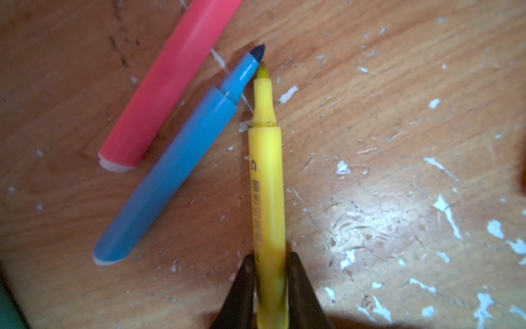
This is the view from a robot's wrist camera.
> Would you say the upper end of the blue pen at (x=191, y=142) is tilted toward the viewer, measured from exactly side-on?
Yes.
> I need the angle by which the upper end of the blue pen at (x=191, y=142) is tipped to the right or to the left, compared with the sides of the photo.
37 degrees to the right.
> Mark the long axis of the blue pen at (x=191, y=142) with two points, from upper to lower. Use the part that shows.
(x=264, y=45) and (x=98, y=265)
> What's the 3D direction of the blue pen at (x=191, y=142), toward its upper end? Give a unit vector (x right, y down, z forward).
(0.65, -0.75, -0.13)
